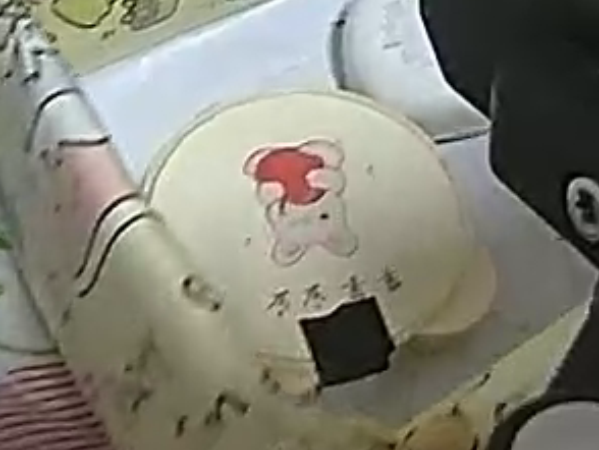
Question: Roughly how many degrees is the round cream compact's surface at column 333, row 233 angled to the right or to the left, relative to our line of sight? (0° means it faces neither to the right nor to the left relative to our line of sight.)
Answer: 7 degrees to the right

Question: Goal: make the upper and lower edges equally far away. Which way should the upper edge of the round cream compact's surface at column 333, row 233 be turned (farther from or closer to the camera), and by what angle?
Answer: Turn it 31 degrees closer to the camera

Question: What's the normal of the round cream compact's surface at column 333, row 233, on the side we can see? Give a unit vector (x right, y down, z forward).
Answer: (0.09, -0.52, -0.85)

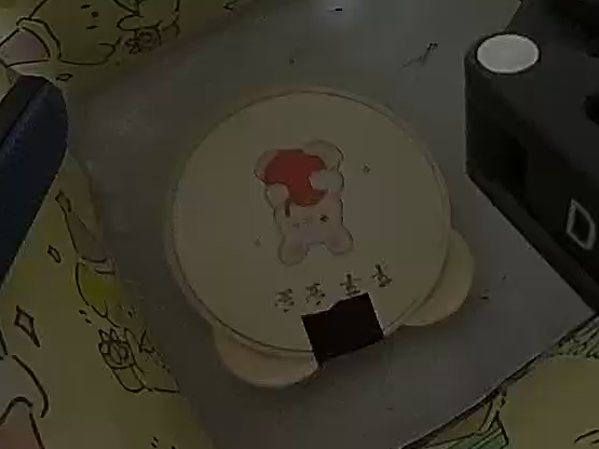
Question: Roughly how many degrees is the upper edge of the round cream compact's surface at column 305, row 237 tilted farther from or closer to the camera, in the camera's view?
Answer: 3 degrees farther from the camera

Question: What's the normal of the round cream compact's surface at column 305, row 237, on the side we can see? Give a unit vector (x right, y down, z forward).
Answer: (-0.03, -0.07, -1.00)

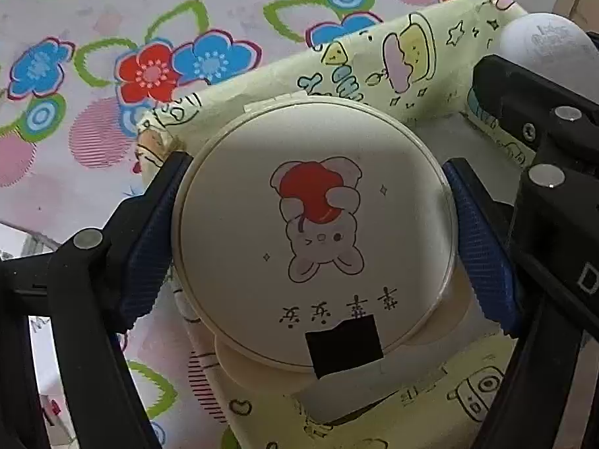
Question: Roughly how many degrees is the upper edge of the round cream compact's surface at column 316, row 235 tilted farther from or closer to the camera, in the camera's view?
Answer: 0 degrees

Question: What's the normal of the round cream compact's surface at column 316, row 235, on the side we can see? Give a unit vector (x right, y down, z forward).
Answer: (0.08, -0.02, -1.00)

